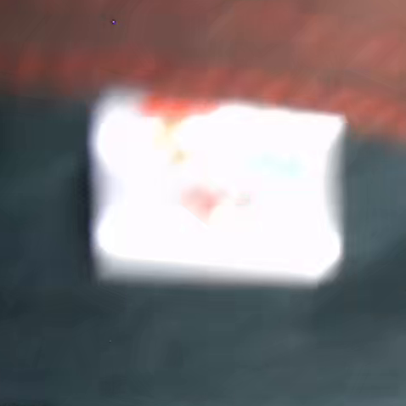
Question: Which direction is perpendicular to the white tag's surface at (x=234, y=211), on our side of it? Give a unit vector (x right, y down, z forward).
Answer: [-0.01, 0.12, -0.99]

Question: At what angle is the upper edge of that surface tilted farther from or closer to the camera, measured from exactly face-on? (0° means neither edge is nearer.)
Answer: closer by 8°

